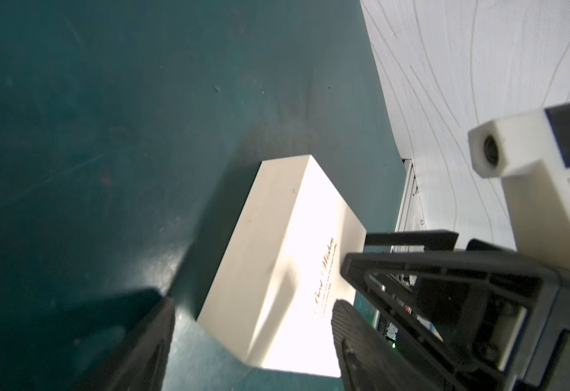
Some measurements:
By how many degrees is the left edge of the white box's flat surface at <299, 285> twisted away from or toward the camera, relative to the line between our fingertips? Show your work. Normal (right, down, forward): (0.75, 0.00, -0.66)
Line between the fingertips: (0.99, -0.01, 0.14)
Result: Toward the camera by 41°.
